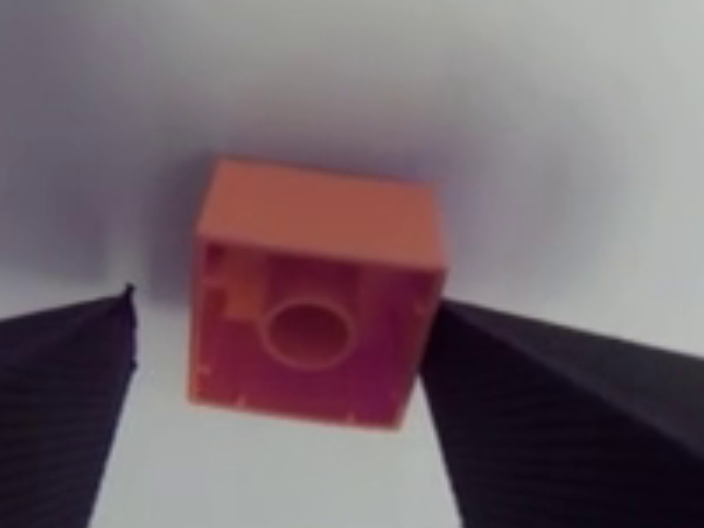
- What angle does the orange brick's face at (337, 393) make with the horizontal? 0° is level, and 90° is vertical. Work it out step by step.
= Normal (right, down, forward): x=0.01, y=0.53, z=-0.85
Up: x=-0.02, y=0.60, z=-0.80
Result: 5°
